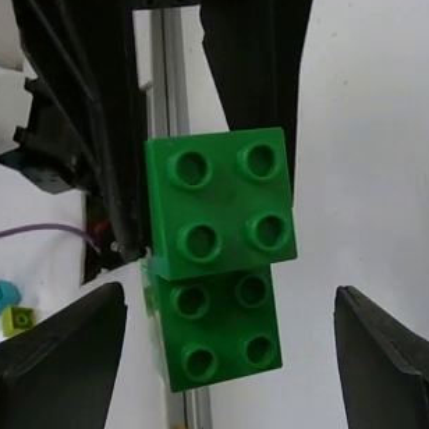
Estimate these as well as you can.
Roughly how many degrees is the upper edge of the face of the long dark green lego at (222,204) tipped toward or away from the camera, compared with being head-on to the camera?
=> Away by 4 degrees
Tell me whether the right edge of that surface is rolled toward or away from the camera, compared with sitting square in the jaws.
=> Away
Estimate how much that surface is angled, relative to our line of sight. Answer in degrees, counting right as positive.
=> 14
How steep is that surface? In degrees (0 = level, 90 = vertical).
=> 56 degrees
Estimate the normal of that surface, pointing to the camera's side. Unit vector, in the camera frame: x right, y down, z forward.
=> (0.23, -0.04, -0.97)
